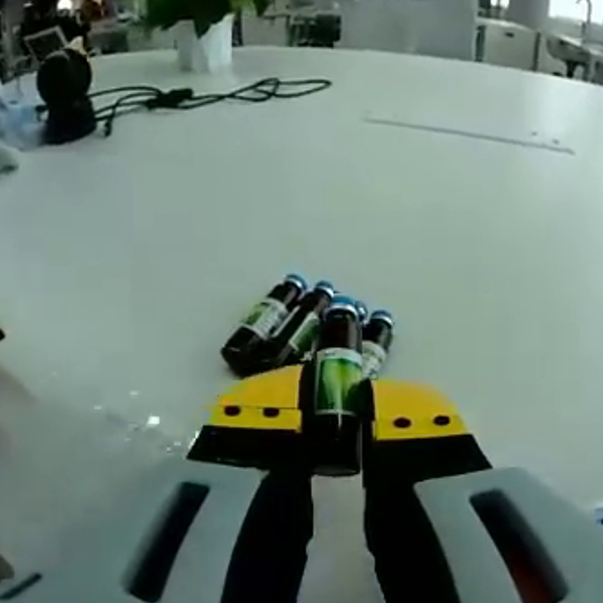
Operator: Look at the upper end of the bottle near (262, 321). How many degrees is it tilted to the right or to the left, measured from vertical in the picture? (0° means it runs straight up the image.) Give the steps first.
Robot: Ends: upper (299, 275); lower (226, 366)
Result: to the right by 39 degrees
